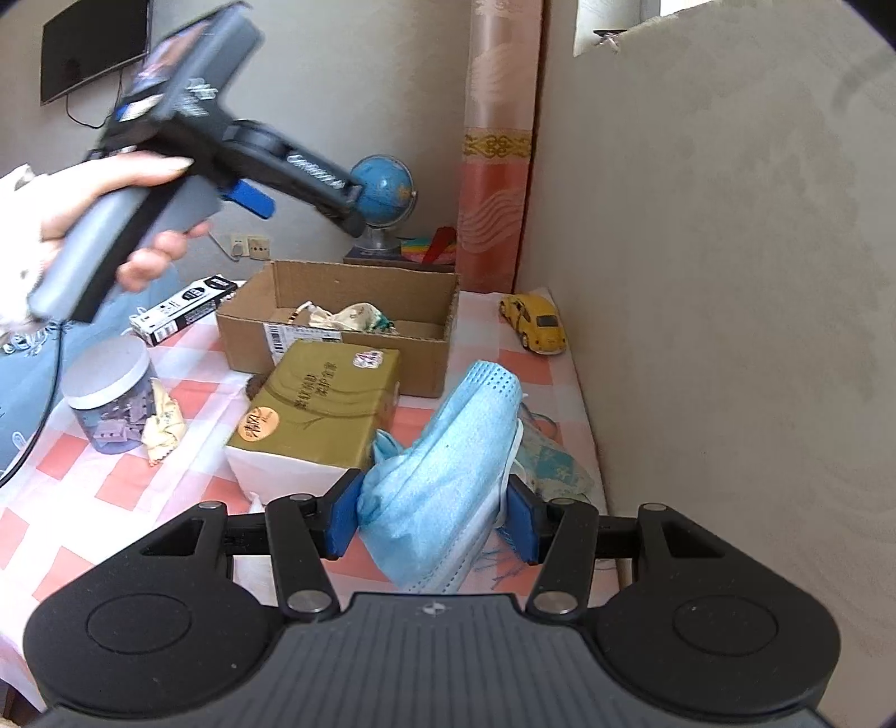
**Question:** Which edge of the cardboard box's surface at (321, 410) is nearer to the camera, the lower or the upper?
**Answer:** The lower edge

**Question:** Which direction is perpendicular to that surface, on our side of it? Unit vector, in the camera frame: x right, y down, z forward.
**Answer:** x=0.08, y=-0.80, z=-0.59

